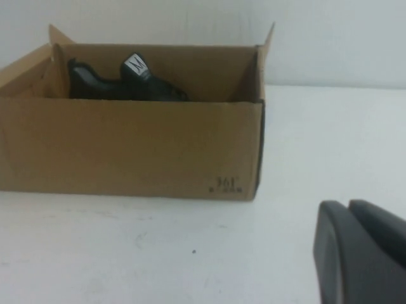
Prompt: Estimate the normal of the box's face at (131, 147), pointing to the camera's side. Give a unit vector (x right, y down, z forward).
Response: [-0.09, 0.52, -0.85]

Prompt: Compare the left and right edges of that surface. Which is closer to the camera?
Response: right

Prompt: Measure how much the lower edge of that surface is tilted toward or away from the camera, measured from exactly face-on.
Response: away by 32°

